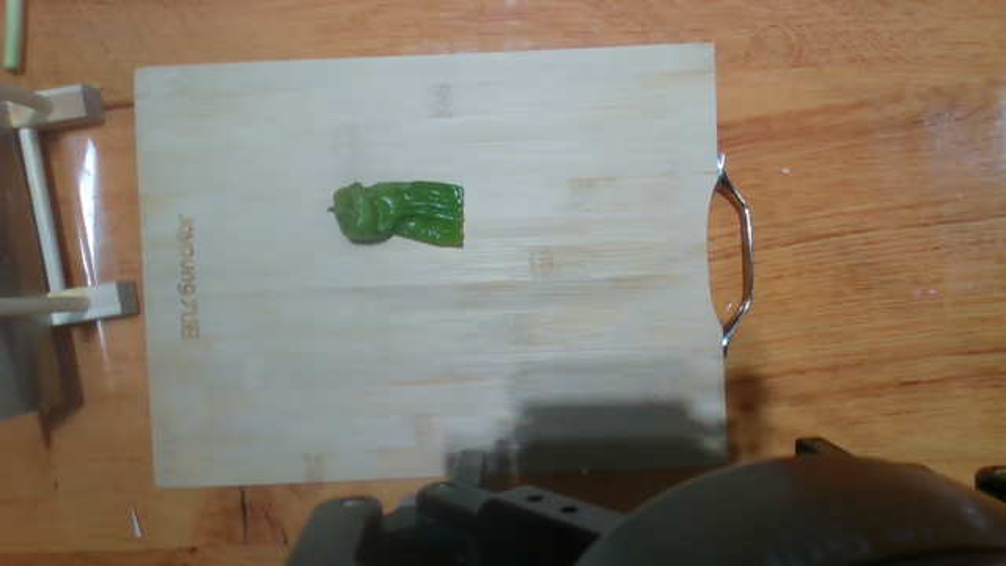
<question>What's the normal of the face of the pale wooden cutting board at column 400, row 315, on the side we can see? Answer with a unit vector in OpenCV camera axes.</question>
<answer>x=-0.01, y=0.03, z=-1.00</answer>
